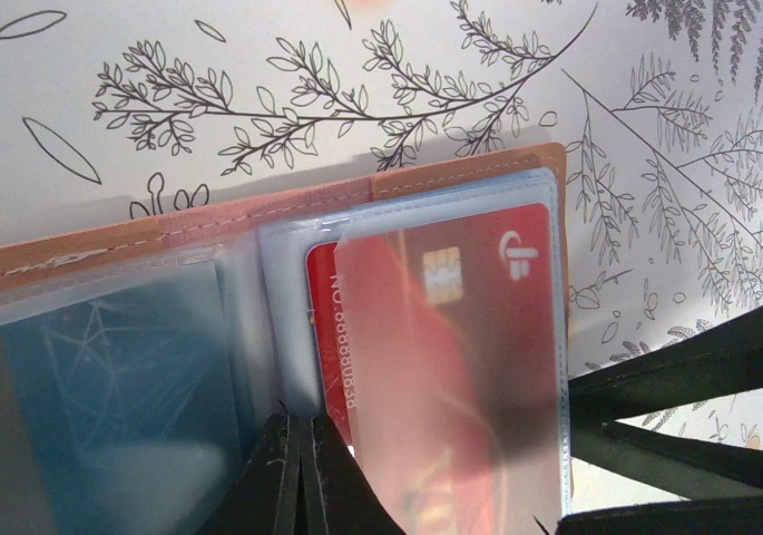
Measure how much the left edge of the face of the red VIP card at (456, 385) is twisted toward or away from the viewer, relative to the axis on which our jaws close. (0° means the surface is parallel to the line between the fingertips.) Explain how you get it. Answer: Normal (right, down, forward): x=0.47, y=0.15, z=-0.87
Line between the fingertips: x=0.99, y=-0.01, z=0.16
Result: 19° toward the viewer
